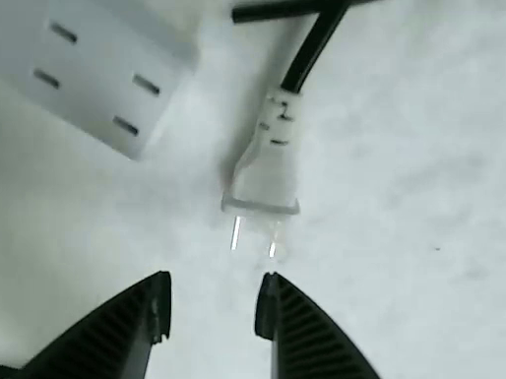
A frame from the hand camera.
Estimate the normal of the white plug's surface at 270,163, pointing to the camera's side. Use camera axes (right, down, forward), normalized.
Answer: [0.04, 0.51, -0.86]
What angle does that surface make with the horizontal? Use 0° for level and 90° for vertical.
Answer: 2°
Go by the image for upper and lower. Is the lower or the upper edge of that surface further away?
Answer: lower
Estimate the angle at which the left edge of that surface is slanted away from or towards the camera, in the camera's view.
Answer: 5° towards
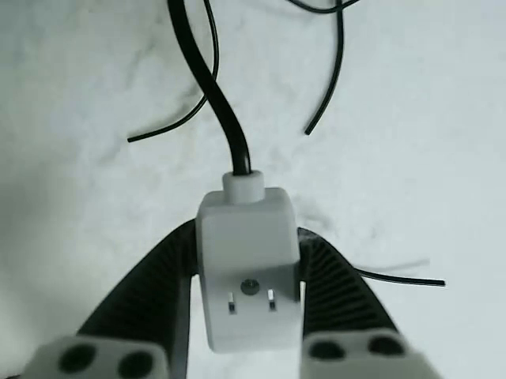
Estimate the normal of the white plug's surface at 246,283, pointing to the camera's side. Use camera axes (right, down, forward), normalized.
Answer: [0.00, 0.14, -0.99]
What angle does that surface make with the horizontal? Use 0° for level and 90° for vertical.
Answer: 10°
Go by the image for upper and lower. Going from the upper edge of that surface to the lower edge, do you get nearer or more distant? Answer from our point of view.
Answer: more distant
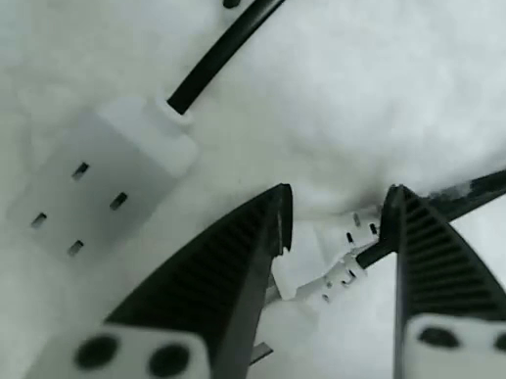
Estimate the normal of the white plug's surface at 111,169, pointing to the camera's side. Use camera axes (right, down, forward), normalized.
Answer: [-0.19, 0.44, -0.88]
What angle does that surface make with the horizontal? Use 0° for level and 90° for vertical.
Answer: 3°
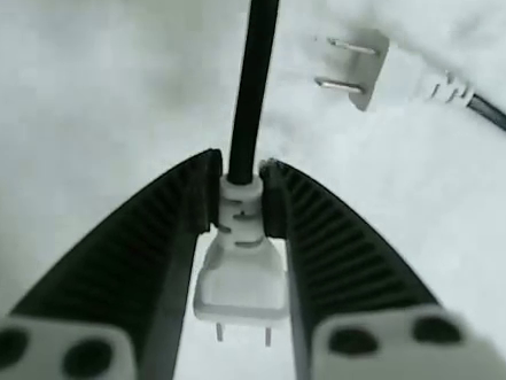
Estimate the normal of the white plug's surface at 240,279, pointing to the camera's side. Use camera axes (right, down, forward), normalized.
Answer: [-0.05, 0.11, -0.99]
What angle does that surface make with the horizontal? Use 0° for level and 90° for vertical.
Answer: 23°
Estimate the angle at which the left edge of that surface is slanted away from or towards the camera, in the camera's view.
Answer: 4° away
